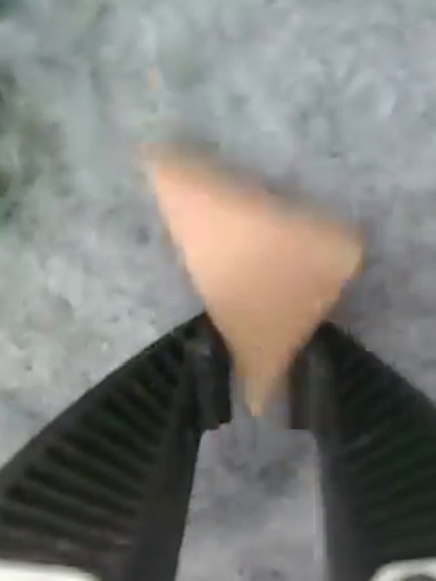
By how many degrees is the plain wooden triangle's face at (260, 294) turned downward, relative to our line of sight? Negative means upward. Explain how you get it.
Normal (right, down, forward): x=-0.13, y=0.52, z=-0.85
Result: 31
